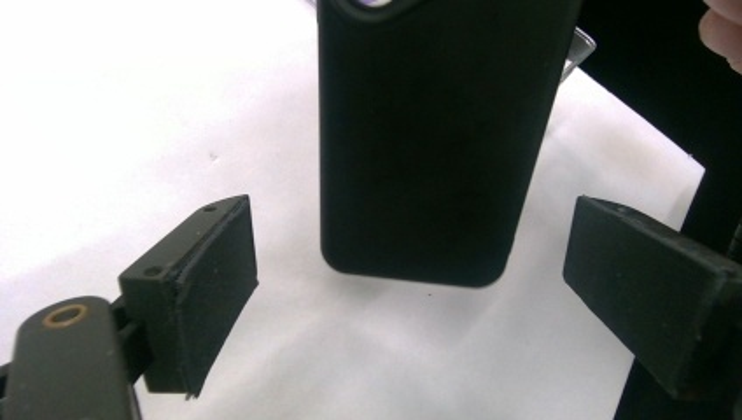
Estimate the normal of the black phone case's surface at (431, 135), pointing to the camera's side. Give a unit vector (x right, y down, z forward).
[-0.11, 0.49, -0.86]

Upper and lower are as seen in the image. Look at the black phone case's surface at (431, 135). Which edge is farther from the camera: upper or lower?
Lower

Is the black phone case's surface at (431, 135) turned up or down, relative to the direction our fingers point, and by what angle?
Down by 12 deg

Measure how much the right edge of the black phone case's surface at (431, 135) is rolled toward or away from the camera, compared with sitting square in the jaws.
Toward by 6 deg

